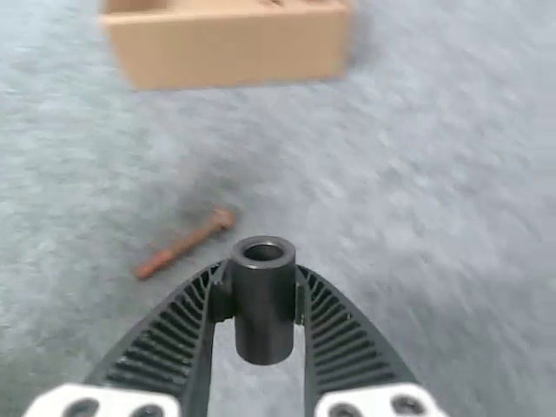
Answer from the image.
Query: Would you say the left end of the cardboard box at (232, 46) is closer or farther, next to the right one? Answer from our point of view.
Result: Farther
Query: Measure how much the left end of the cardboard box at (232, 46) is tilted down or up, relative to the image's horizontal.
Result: Down by 3°
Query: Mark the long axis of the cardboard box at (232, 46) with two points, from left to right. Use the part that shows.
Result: (106, 52) and (350, 41)
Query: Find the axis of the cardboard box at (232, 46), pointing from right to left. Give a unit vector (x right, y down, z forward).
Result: x=-1.00, y=0.03, z=0.07
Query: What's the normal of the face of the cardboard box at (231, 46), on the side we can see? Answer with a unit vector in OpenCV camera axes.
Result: x=-0.01, y=0.87, z=-0.49
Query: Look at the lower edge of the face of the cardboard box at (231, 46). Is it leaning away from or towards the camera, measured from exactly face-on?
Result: Away
